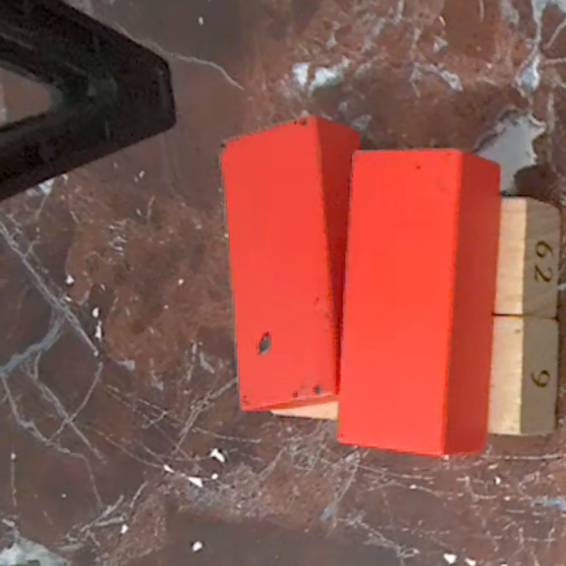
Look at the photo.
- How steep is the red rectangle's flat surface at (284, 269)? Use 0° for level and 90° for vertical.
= 1 degree
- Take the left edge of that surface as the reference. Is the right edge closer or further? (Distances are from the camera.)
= closer
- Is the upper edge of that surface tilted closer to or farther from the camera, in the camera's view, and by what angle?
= farther by 8 degrees
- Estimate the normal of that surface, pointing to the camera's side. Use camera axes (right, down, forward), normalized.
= x=-0.74, y=-0.08, z=-0.67
